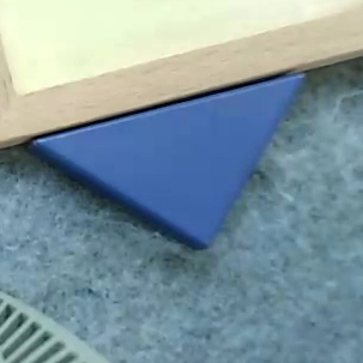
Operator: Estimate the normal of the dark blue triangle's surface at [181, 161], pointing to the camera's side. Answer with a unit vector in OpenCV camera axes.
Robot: x=0.29, y=-0.13, z=-0.95
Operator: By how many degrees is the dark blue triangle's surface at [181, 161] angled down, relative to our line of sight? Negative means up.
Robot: -10
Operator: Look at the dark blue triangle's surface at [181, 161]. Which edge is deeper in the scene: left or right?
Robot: Right.
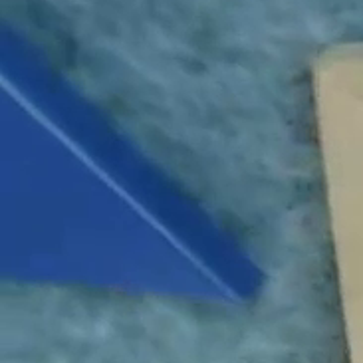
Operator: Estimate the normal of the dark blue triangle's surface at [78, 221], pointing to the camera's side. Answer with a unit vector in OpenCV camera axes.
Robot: x=-0.42, y=0.40, z=-0.81
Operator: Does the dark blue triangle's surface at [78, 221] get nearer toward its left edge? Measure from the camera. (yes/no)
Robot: No.
